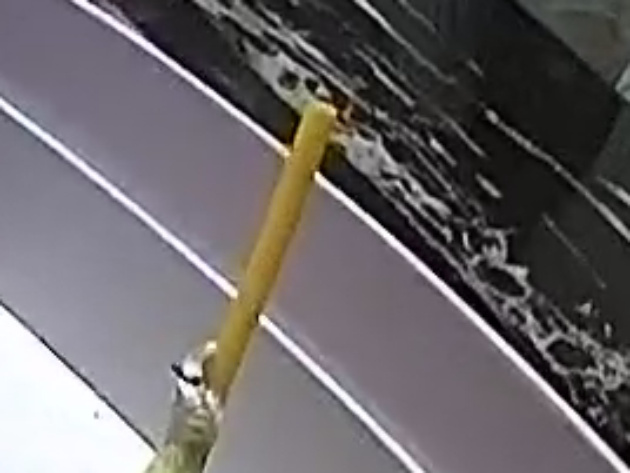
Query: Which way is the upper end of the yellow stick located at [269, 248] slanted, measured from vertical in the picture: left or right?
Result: Right.
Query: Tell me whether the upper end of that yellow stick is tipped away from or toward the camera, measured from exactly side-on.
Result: Toward.
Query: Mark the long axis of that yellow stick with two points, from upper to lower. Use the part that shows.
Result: [324, 100] and [209, 394]
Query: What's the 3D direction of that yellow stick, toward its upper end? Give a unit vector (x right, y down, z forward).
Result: (0.41, -0.89, -0.21)
